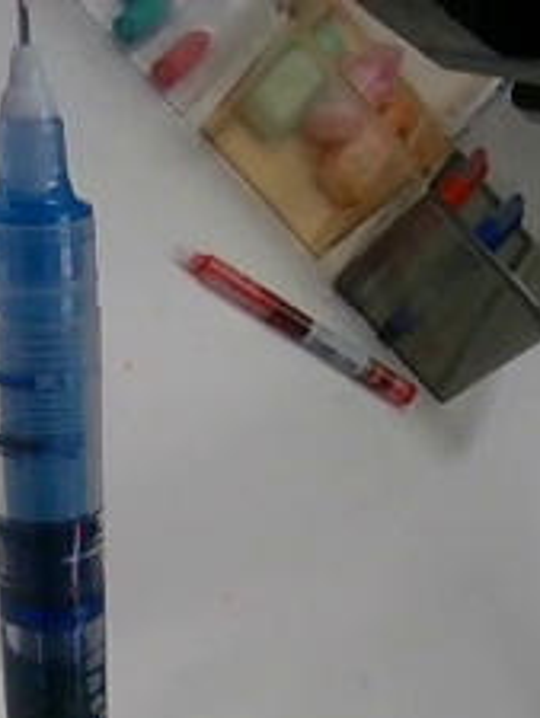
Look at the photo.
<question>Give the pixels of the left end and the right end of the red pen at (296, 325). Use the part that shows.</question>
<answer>(179, 250) and (411, 399)</answer>
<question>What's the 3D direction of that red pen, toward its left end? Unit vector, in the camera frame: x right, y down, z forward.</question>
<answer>(-0.78, -0.47, -0.41)</answer>
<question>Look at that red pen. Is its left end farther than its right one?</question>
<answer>No.</answer>
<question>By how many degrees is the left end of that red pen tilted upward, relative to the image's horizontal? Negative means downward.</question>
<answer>33</answer>
